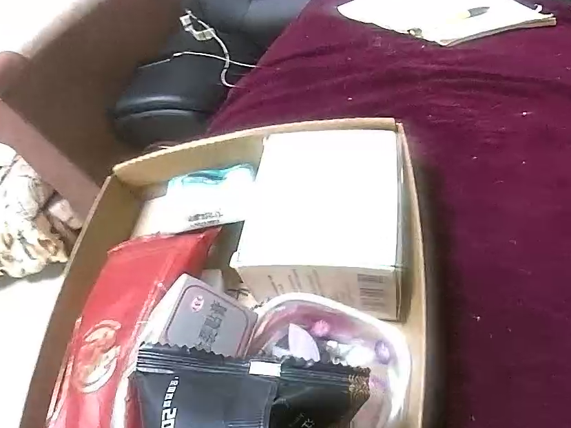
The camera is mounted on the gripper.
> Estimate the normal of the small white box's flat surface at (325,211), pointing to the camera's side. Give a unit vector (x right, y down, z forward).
(-0.25, -0.68, -0.69)
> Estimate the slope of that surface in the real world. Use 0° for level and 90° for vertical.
5 deg
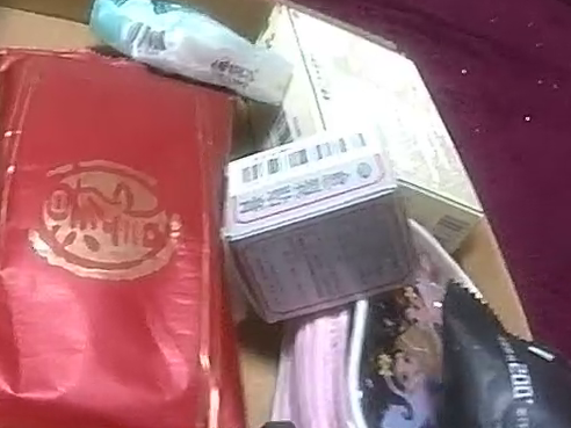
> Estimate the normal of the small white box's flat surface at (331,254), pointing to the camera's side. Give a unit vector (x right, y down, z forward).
(0.15, 0.54, -0.83)
